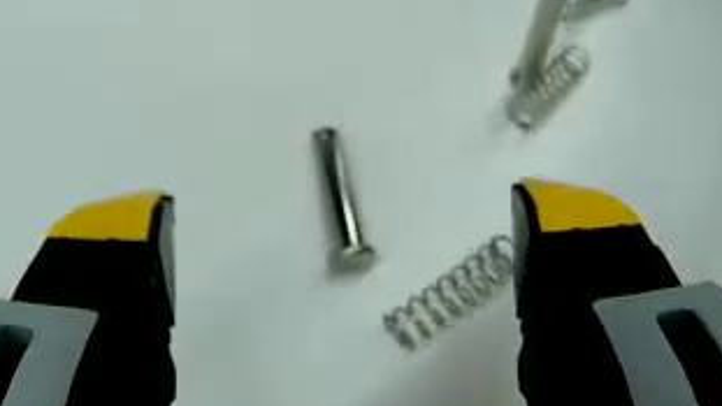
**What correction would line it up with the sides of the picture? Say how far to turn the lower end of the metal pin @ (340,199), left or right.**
Turn it left by 11°.

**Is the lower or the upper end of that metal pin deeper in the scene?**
Upper.

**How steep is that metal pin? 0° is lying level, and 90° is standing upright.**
1°.

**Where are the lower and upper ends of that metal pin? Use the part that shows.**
(355,271) and (327,127)

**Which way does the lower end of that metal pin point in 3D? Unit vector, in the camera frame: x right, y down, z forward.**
(0.19, 0.89, -0.41)

